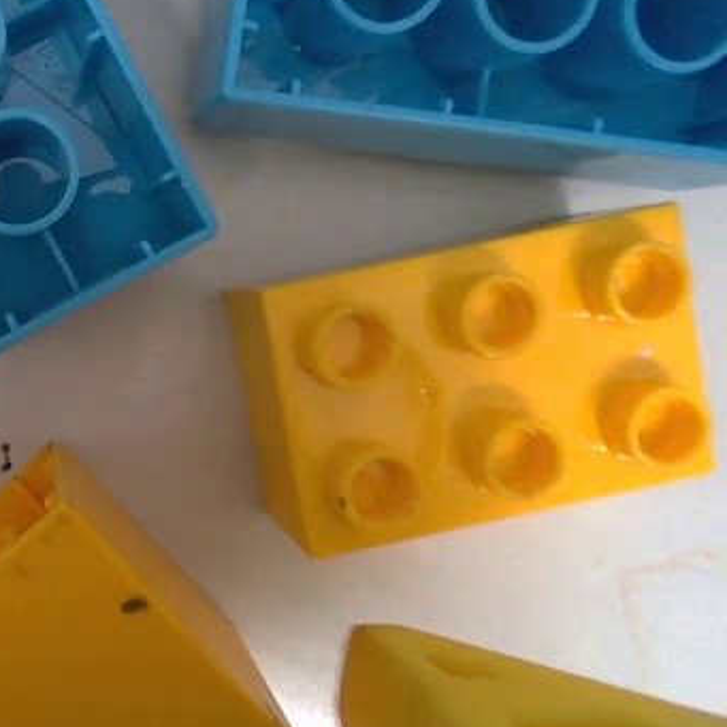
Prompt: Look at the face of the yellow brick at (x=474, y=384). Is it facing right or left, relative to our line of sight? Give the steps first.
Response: Normal (right, down, forward): [0.36, 0.10, -0.93]
Result: right

